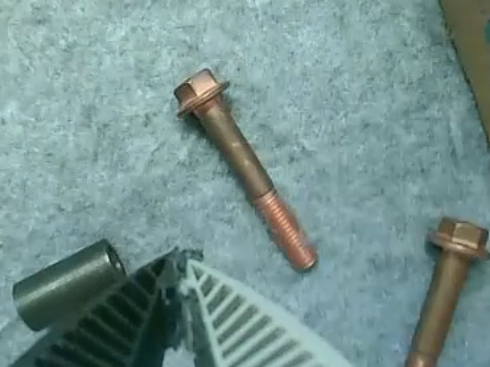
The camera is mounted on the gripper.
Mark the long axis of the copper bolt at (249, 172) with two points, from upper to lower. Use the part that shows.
(190, 77) and (309, 268)

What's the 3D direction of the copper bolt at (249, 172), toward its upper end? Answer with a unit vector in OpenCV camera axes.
x=-0.53, y=-0.84, z=-0.11

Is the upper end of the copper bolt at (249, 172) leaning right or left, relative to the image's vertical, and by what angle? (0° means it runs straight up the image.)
32° left.

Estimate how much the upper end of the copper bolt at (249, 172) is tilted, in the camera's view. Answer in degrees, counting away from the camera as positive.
-6

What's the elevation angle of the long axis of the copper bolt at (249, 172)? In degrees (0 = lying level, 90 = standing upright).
5°.

